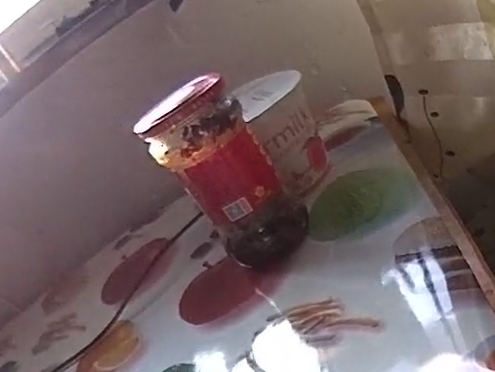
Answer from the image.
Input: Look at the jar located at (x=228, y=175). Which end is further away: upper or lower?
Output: the lower end
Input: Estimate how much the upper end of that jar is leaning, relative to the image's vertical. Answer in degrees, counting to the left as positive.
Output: 34
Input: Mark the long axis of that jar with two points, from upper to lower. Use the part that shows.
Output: (x=172, y=92) and (x=283, y=259)
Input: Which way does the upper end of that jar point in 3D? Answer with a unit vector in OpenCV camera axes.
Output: x=-0.51, y=-0.79, z=-0.33
